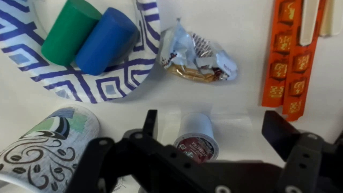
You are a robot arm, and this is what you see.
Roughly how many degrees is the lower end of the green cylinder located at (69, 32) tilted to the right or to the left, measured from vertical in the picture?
to the left by 32 degrees
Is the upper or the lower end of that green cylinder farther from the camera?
the lower end
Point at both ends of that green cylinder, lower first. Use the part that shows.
(51, 61) and (88, 2)
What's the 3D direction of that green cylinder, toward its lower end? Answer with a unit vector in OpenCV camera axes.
(-0.67, 0.64, 0.37)
